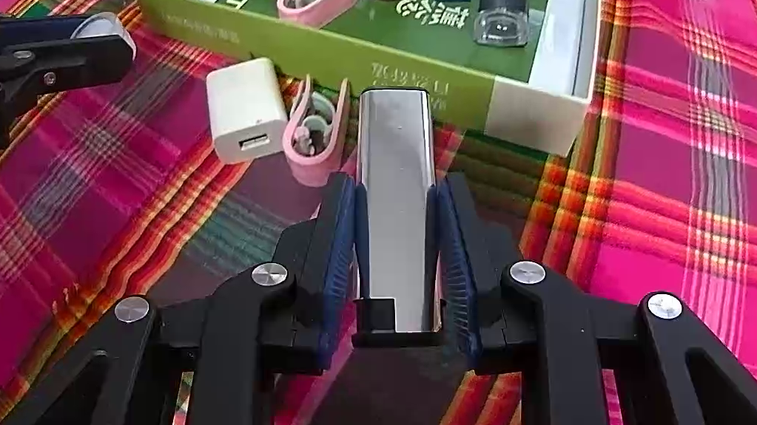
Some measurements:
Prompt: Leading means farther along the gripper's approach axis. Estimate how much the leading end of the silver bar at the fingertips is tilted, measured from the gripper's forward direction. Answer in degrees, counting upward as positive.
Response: 32

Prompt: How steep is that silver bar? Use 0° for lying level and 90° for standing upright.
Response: 2 deg.

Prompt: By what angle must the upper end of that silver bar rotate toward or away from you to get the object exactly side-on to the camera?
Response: Turn it 27 deg toward me.

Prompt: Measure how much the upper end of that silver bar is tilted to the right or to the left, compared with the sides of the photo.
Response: 2 deg left.

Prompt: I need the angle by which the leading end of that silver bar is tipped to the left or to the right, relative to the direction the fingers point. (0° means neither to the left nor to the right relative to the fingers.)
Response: 2 deg left.

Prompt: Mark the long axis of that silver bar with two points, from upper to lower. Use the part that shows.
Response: <392, 88> and <402, 343>

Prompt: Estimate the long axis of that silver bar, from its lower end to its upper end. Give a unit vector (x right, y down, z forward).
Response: [-0.01, -0.90, 0.43]

